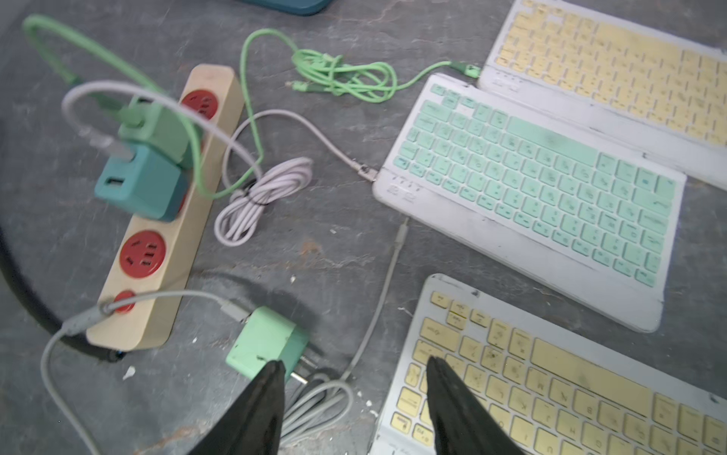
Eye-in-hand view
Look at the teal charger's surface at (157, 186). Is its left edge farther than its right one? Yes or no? no
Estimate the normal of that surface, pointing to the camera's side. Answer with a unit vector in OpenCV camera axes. x=0.99, y=0.15, z=-0.08
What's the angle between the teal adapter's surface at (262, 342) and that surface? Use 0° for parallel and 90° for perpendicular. 83 degrees
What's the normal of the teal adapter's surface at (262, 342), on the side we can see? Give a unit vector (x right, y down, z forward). x=0.08, y=-0.30, z=-0.95
